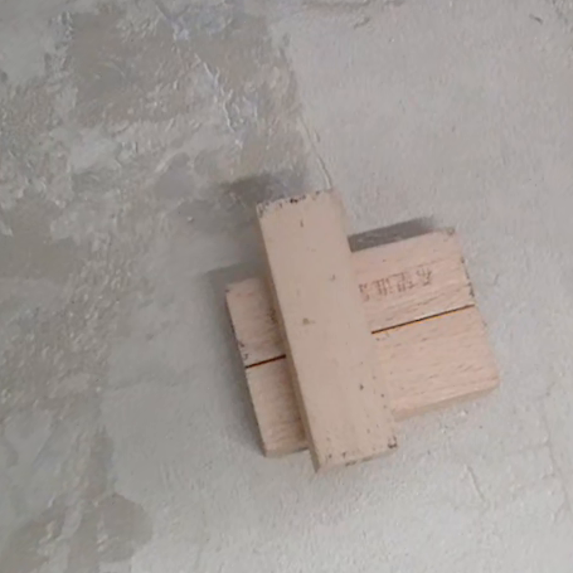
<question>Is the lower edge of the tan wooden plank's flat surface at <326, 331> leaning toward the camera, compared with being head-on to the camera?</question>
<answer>Yes</answer>
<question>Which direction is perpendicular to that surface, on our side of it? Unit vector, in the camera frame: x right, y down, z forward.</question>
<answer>x=0.03, y=-0.35, z=-0.94</answer>
